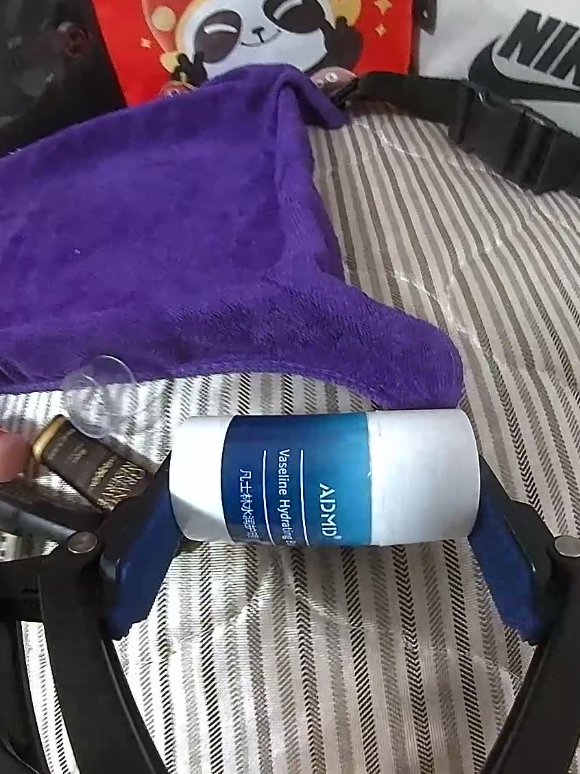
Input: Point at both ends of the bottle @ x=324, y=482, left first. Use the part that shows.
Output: x=169, y=480 and x=479, y=472
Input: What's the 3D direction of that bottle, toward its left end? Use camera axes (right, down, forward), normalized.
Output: x=-0.99, y=0.04, z=0.14
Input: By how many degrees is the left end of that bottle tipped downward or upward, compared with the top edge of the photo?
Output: 1 deg downward
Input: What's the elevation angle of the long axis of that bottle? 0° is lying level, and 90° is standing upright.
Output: 0 deg
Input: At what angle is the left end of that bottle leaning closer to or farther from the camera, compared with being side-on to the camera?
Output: 4 deg farther from the camera
